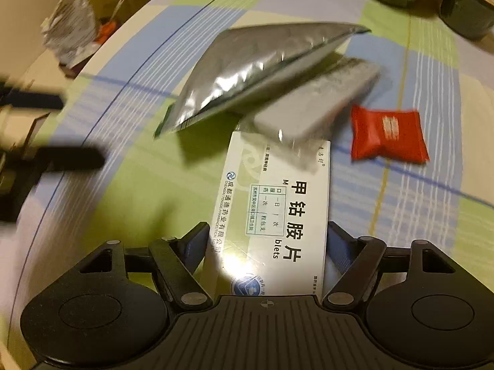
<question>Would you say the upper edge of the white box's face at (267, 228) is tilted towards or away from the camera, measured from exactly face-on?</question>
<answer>Away from the camera</answer>
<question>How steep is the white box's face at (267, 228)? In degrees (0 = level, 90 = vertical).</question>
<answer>2 degrees</answer>
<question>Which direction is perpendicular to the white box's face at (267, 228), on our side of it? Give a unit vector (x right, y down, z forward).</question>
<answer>(-0.14, -0.38, -0.91)</answer>
